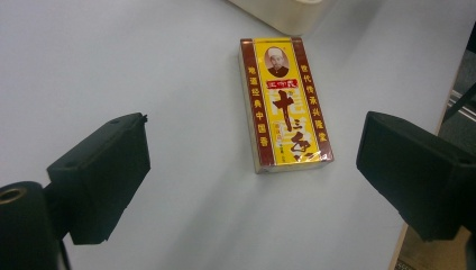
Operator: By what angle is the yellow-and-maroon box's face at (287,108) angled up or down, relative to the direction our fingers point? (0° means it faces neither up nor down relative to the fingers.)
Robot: 39 deg up.
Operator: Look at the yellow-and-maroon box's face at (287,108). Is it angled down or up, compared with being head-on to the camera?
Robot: Up.
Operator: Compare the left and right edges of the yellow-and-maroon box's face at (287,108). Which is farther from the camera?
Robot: The right edge.
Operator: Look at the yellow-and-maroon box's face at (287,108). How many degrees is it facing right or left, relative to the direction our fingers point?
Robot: 7 deg right.
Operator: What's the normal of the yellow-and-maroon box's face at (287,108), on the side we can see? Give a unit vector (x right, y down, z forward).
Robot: [0.10, -0.37, -0.92]
